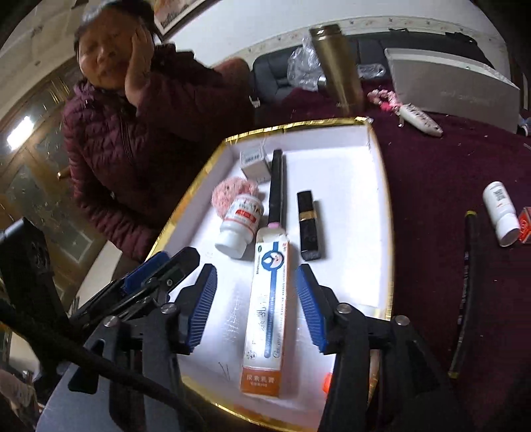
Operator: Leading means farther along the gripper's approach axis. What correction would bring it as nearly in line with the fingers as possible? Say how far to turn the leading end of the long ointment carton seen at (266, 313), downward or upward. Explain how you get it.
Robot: Ends: upper (272, 228); lower (258, 395)
Axis, lower to upper (right, down, forward): (0.06, -0.75, 0.66)
Fingers: (-0.05, -0.25, 0.97)
Result: Turn it 34 degrees down.
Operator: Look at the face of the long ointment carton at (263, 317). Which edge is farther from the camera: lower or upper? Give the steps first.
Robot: Normal (right, down, forward): (-0.39, -0.63, -0.67)
Result: Upper.
